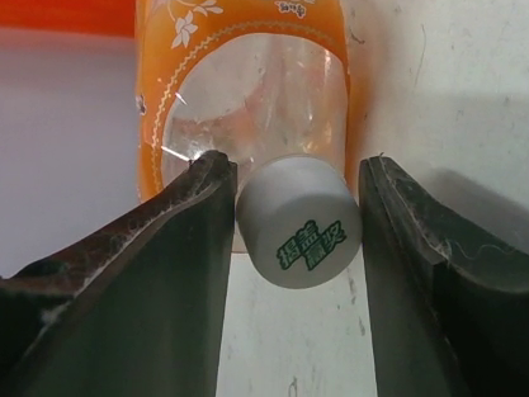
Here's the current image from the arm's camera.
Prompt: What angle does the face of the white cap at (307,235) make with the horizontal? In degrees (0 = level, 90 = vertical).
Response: 85°.

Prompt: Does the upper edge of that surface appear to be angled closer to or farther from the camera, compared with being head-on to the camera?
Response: Closer to the camera.

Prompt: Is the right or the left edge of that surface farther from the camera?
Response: The right edge.

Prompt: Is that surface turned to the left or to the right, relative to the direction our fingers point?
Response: To the right.

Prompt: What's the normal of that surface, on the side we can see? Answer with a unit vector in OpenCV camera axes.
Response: (0.18, 0.31, -0.93)

